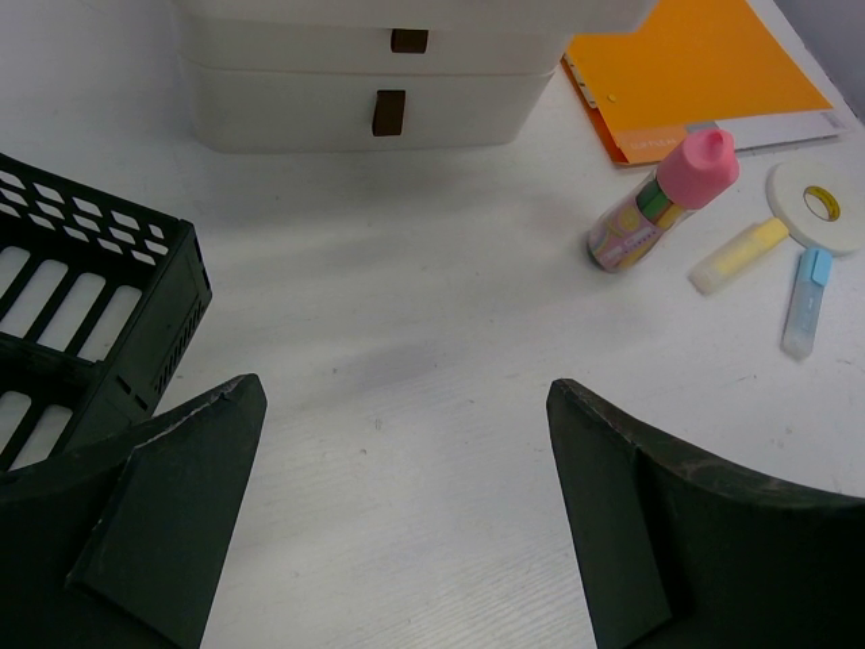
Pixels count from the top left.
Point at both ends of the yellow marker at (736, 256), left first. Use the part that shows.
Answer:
(694, 285) and (782, 223)
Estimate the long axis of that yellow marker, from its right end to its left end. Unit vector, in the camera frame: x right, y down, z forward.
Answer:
x=-0.82, y=0.49, z=-0.29
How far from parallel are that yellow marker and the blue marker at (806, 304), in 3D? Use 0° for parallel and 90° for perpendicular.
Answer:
29°
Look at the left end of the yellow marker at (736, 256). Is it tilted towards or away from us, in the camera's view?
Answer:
Towards us
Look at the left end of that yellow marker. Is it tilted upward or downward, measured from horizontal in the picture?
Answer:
Downward
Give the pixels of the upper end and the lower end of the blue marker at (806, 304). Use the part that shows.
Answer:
(818, 248) and (794, 358)
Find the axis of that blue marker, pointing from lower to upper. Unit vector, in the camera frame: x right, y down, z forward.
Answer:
x=0.45, y=-0.80, z=0.40
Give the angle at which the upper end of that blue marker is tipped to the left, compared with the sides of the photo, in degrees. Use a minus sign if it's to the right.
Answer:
-12
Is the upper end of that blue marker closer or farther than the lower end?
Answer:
Farther
